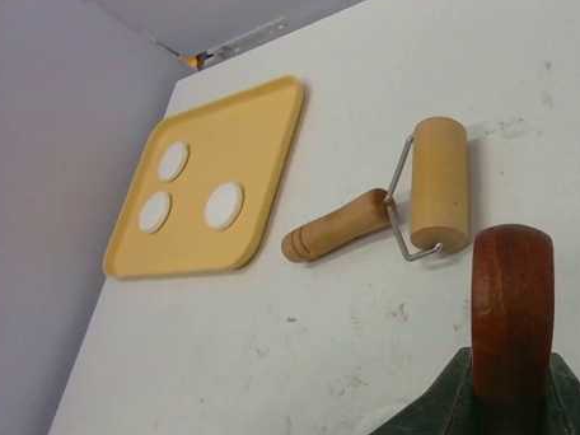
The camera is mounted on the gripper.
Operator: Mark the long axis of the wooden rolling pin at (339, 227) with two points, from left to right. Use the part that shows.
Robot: (284, 255) and (391, 200)
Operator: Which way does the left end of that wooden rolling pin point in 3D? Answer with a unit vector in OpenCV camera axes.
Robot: x=-0.59, y=0.37, z=0.72
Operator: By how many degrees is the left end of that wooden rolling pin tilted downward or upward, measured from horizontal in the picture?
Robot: downward by 28°
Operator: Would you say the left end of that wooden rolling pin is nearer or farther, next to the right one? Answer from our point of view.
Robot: farther
